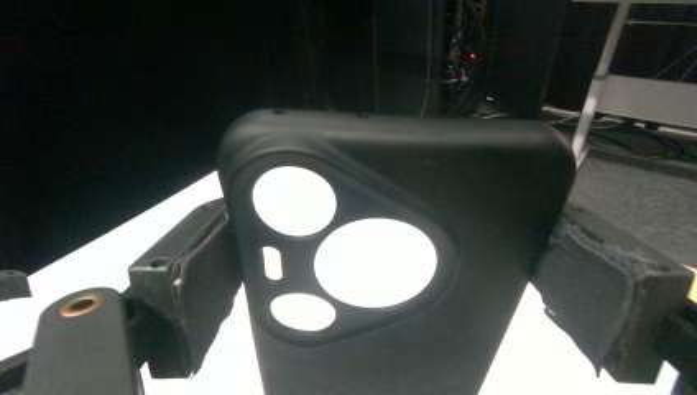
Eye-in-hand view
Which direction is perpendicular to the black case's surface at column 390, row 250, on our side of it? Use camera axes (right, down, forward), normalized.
(0.00, 0.43, -0.90)

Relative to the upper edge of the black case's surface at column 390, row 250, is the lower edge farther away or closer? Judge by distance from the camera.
farther away

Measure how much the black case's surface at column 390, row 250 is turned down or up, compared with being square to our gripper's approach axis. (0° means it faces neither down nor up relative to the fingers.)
8 degrees down

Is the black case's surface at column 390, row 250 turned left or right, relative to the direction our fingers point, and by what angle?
0 degrees

